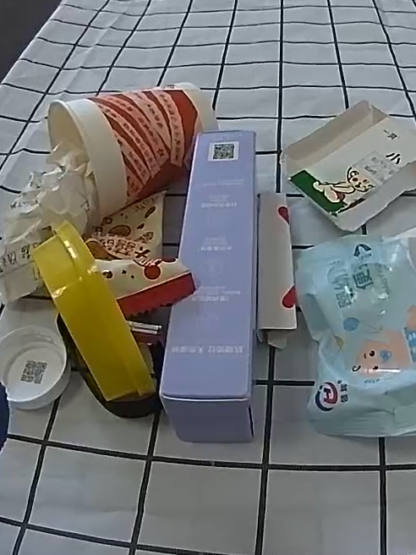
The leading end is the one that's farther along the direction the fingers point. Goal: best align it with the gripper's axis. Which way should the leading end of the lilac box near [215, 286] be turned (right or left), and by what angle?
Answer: Turn it 4 degrees left.
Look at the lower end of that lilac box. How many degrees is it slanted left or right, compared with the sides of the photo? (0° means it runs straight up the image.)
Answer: 4 degrees left.
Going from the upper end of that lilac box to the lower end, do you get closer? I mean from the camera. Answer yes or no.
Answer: Yes.
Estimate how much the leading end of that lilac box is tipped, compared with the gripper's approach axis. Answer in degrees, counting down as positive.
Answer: -33
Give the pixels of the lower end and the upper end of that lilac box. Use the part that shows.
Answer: [204, 442] and [227, 129]
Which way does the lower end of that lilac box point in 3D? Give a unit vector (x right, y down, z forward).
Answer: (-0.07, 0.79, -0.61)
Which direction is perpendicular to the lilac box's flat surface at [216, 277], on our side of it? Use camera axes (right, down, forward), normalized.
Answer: (-0.11, -0.62, -0.78)
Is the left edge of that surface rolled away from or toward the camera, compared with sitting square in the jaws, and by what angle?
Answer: 6 degrees away.
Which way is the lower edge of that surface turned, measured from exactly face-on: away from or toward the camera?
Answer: Toward.
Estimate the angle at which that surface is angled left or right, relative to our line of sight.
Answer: 7 degrees left.
